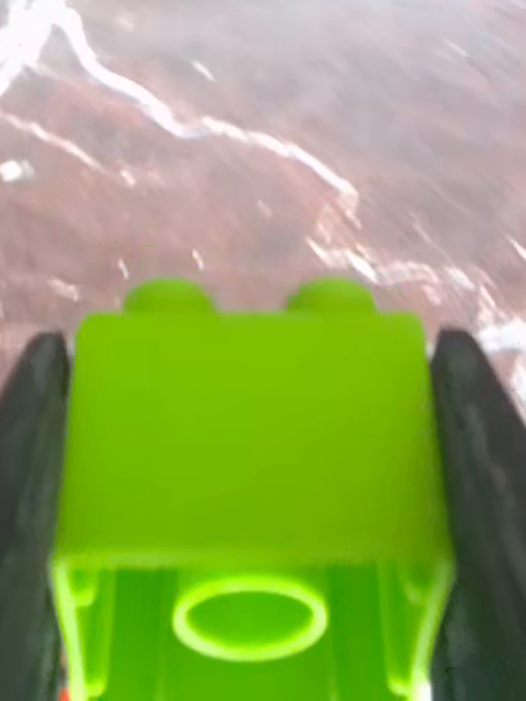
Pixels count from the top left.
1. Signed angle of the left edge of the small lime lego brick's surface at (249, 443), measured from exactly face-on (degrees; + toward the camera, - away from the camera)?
0
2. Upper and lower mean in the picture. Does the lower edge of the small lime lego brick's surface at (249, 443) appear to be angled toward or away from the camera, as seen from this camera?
toward
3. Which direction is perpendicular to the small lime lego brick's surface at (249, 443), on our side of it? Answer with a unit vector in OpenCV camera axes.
[0.01, -0.48, -0.88]
